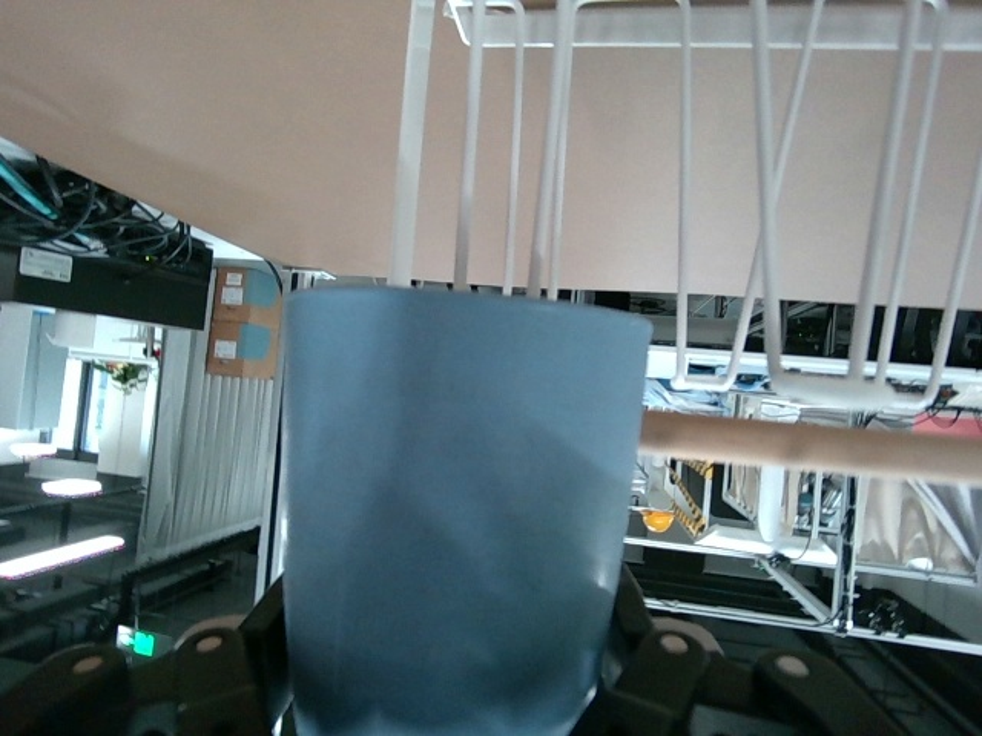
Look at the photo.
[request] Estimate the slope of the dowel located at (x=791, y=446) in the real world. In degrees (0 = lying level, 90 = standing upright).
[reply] 1 degree
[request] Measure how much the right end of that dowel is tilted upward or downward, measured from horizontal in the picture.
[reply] Down by 5 degrees
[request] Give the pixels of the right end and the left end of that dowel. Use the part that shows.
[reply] (x=981, y=462) and (x=639, y=433)
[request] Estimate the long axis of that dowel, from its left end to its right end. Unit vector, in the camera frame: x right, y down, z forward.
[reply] (0.99, 0.07, -0.14)
